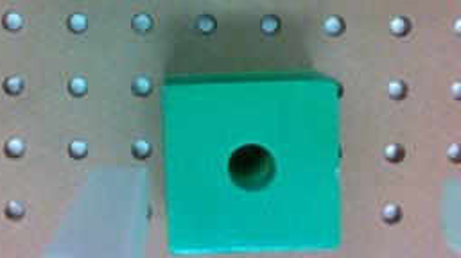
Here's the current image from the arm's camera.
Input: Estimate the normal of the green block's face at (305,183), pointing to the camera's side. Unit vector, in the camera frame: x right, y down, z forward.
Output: (0.10, 0.23, -0.97)
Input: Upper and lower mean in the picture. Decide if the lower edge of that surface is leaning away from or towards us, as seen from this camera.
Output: Away from us
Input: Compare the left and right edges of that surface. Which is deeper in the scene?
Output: The right edge
